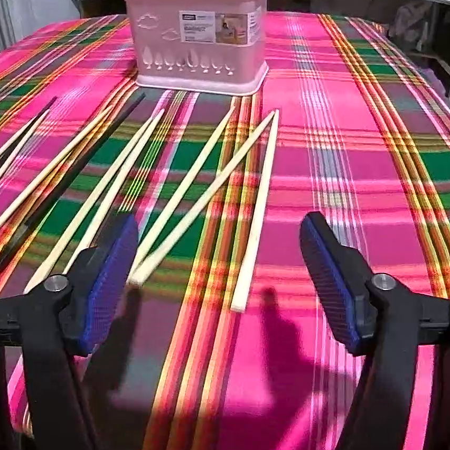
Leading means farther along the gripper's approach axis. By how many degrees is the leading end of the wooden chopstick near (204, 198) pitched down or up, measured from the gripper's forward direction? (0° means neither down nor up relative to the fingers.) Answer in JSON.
{"direction": "up", "degrees": 22}
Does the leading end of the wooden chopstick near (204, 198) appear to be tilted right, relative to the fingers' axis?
yes
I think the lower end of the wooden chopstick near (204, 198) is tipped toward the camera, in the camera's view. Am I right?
yes
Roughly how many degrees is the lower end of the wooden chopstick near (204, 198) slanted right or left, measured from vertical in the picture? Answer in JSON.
{"direction": "left", "degrees": 39}
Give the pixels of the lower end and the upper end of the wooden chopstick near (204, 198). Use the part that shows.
(133, 285) and (275, 110)
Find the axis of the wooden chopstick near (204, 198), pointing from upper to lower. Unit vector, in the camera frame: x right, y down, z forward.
(-0.48, 0.69, -0.54)
